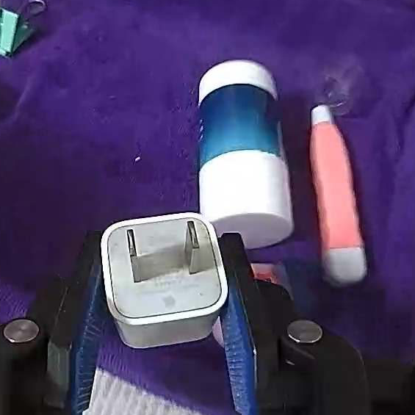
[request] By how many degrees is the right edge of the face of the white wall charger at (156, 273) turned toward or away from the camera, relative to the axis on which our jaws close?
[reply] 2 degrees toward
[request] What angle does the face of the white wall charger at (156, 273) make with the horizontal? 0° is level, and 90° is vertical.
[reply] 5 degrees
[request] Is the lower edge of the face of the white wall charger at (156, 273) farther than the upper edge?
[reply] no
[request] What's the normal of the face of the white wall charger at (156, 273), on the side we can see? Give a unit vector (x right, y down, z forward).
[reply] (0.04, -0.52, -0.85)
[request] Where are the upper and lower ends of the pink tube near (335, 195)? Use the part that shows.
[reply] (319, 105) and (346, 285)
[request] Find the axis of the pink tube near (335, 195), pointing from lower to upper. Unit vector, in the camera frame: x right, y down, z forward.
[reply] (0.01, -0.89, 0.46)
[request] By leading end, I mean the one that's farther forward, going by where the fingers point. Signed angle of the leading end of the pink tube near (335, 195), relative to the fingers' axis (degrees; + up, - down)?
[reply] 38
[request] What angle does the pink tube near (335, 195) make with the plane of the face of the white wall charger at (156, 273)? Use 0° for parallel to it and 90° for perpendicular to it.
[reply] 4 degrees
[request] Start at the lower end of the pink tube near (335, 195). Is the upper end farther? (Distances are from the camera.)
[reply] yes
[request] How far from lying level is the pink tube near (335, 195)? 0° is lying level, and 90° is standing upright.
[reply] 1 degree
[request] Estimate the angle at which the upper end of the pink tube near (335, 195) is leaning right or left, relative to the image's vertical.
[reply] 8 degrees left
